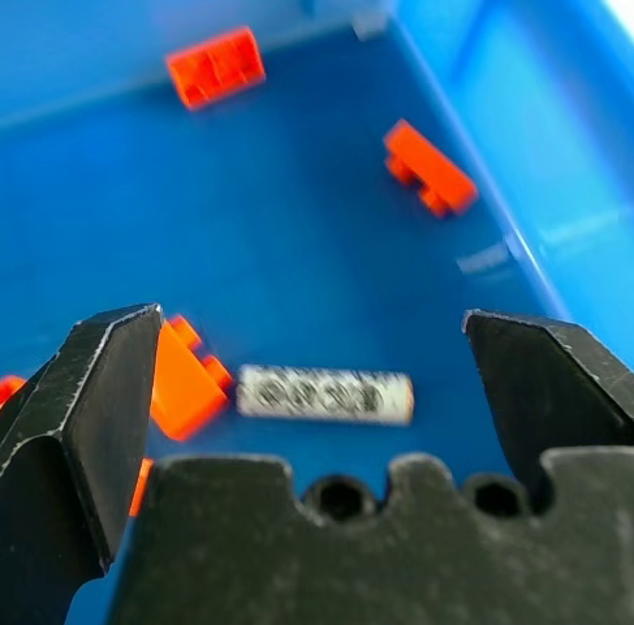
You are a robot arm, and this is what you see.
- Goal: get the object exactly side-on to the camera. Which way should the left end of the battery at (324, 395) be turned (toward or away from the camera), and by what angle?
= turn it away from the camera by 3 degrees
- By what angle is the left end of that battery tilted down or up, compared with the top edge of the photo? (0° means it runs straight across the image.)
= up by 3 degrees
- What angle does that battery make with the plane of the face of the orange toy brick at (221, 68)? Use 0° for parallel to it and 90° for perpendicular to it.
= 27 degrees
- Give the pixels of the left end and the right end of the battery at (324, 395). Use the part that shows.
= (237, 390) and (413, 400)
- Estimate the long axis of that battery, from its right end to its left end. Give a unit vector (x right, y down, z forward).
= [-1.00, -0.05, -0.03]
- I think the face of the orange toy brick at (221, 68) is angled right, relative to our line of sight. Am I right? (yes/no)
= yes
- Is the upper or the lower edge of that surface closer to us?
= upper
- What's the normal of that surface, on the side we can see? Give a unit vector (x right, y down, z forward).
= [0.44, 0.56, -0.70]
